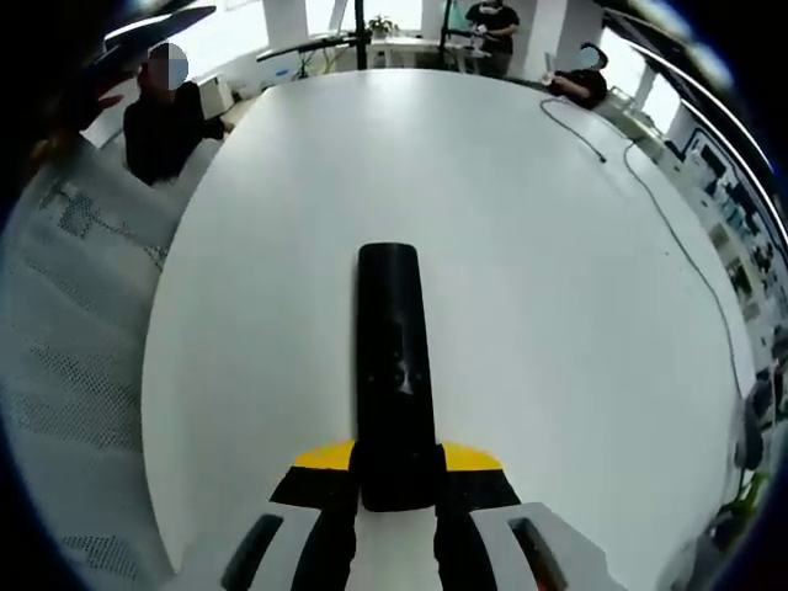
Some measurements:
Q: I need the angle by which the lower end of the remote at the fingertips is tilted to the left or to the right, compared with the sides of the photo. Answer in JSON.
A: {"direction": "right", "degrees": 2}
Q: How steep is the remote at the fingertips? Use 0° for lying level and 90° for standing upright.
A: 3 degrees.
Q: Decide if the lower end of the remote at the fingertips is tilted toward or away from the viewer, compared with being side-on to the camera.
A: Toward.
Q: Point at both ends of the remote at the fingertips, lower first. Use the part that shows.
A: (397, 510) and (390, 243)
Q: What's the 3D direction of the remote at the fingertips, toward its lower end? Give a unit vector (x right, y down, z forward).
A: (0.03, 0.85, -0.52)
